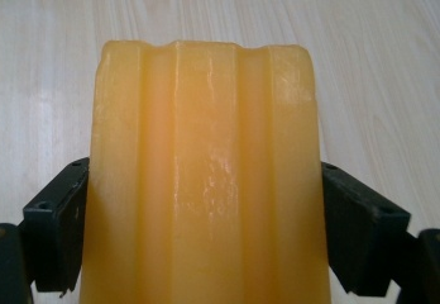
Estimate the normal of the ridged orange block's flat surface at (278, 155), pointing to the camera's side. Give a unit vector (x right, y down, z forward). x=0.17, y=-0.14, z=-0.98
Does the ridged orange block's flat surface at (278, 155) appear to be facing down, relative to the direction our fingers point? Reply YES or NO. NO
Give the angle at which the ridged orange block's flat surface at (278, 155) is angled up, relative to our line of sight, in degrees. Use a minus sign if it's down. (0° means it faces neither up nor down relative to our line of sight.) 8
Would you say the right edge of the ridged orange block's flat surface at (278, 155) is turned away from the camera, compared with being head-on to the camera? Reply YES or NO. YES
